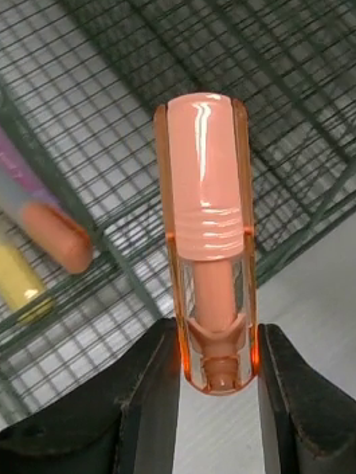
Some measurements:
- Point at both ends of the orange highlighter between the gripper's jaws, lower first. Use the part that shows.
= (226, 395) and (198, 93)
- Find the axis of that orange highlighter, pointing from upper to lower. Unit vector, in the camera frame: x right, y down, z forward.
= [0.08, 0.99, -0.12]
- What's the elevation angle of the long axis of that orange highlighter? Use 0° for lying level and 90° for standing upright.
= 11 degrees
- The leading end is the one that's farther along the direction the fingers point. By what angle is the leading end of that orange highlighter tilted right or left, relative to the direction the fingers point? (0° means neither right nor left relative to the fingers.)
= left by 6 degrees
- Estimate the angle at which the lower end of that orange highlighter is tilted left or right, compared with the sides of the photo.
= right by 5 degrees
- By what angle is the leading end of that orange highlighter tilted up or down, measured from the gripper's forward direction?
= up by 37 degrees
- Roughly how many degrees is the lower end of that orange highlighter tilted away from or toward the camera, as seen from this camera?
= toward the camera by 6 degrees
